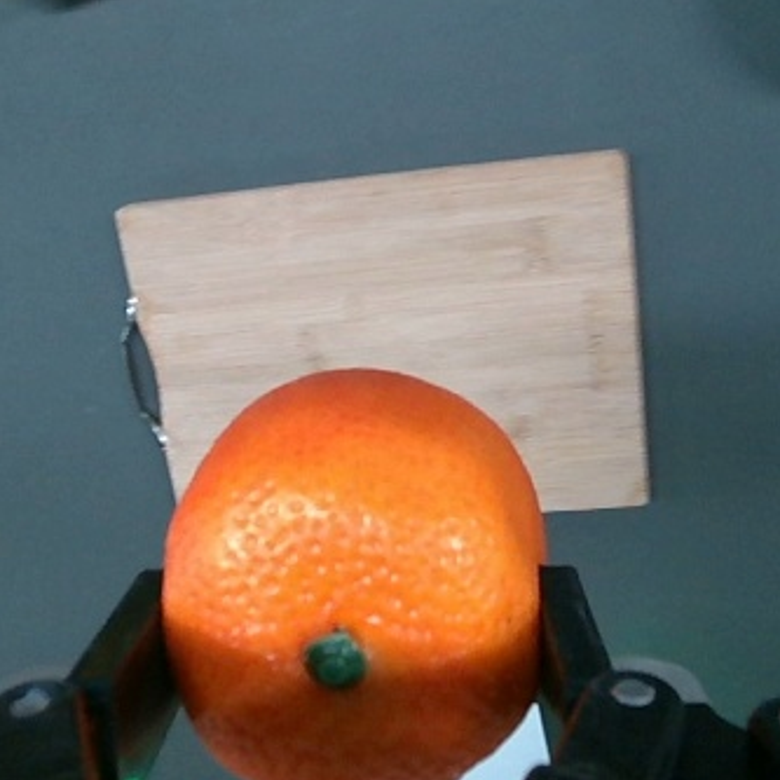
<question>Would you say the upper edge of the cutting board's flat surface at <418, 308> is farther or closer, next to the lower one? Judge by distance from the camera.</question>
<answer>closer</answer>
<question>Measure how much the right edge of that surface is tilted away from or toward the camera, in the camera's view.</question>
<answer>toward by 7°</answer>
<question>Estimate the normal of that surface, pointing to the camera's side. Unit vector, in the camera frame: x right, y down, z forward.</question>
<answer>[-0.14, 0.36, -0.92]</answer>
